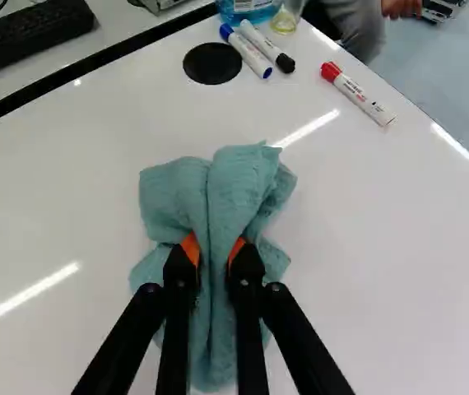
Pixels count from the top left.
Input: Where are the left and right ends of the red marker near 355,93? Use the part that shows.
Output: 322,64 and 388,123
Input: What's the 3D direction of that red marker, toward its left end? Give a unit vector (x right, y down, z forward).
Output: [-0.56, -0.79, 0.24]
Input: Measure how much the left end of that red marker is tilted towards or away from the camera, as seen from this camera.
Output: away from the camera by 15°
